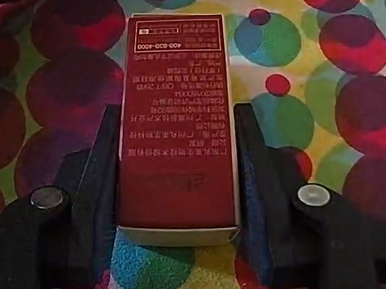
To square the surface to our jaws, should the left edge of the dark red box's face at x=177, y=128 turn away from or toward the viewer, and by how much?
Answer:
Turn it toward the viewer by 2 deg.
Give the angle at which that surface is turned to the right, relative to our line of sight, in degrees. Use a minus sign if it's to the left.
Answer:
-2
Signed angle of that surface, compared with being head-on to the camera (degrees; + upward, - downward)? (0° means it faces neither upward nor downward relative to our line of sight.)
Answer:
19
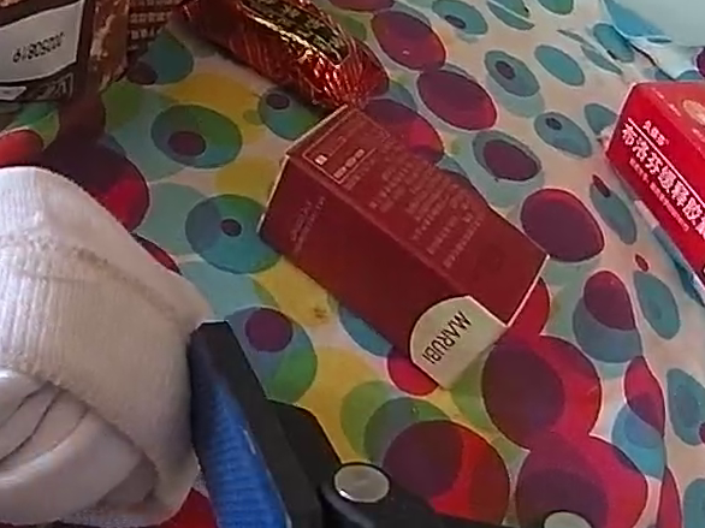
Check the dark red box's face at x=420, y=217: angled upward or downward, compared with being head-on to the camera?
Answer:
Up.
